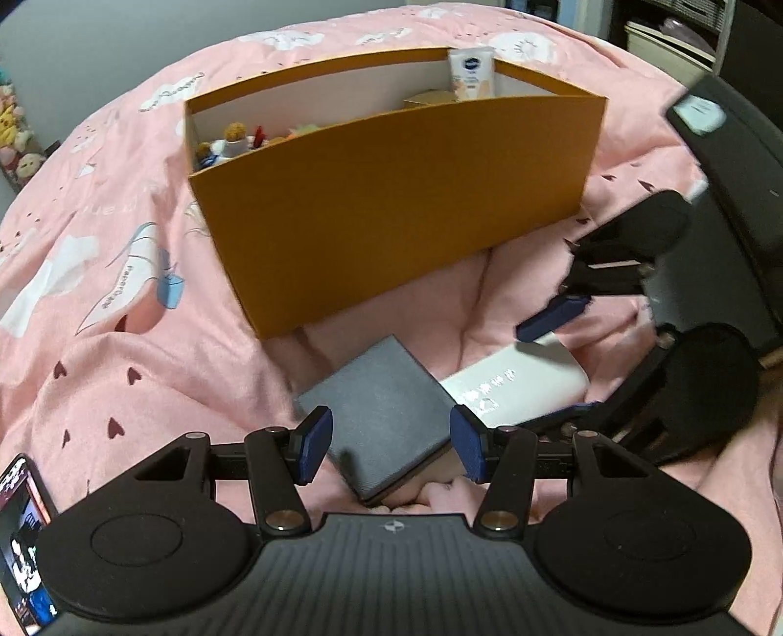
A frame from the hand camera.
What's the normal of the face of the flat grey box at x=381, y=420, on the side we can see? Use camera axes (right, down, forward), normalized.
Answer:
(-0.08, -0.54, -0.84)
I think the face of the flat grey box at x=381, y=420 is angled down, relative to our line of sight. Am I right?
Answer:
no
